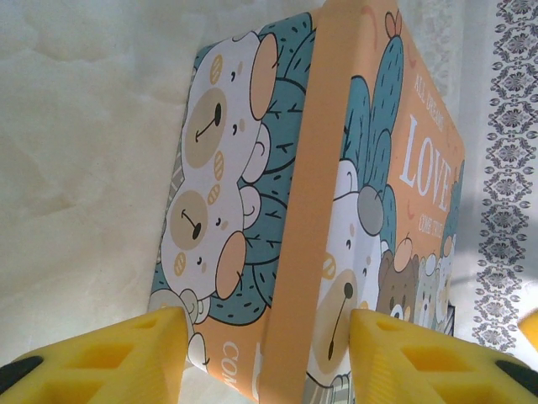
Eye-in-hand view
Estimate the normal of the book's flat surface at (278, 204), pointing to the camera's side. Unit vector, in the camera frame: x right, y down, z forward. [-0.65, -0.17, -0.74]
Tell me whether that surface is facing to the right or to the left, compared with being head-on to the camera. To the left
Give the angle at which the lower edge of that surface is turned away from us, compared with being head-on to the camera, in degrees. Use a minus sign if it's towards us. -12
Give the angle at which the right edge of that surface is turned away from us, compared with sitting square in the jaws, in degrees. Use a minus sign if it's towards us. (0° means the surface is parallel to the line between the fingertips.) -41
